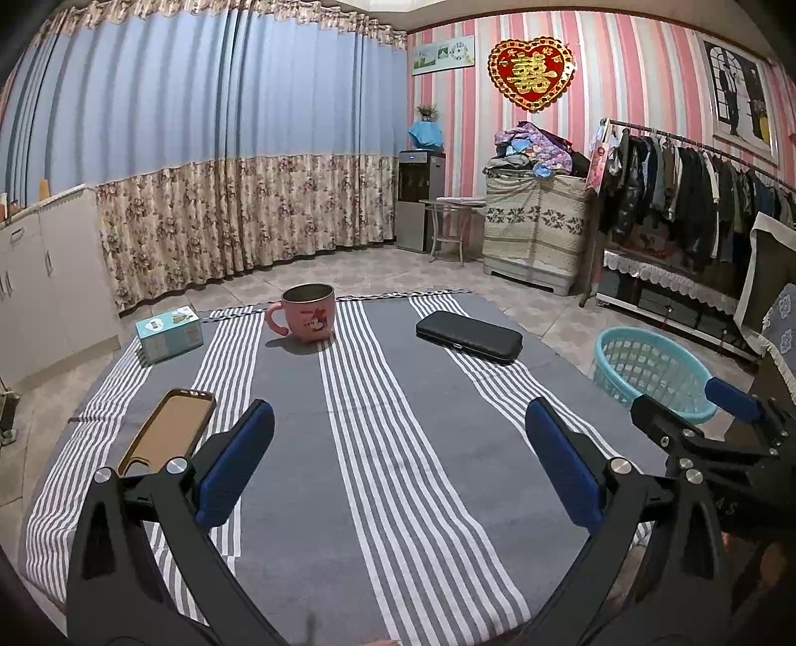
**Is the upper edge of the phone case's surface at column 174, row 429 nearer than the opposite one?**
No

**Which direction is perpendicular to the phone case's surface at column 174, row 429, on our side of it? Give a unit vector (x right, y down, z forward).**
x=0.04, y=-0.89, z=-0.45

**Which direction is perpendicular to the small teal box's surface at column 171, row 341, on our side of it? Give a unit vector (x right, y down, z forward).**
x=0.79, y=0.27, z=-0.55

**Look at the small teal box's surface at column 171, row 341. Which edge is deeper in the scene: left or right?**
Right

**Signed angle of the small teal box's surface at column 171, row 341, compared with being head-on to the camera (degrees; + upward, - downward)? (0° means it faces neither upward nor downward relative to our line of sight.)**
-19

